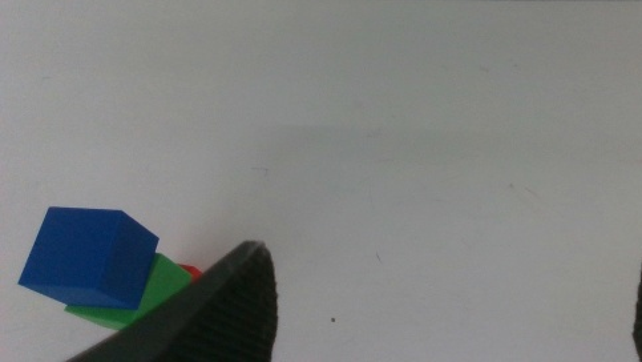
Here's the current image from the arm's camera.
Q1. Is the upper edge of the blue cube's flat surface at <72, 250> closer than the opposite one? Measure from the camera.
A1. No.

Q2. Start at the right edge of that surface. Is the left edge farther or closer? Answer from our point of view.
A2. Farther.

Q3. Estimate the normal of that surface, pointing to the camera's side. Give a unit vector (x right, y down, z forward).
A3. x=-0.23, y=-0.37, z=-0.90

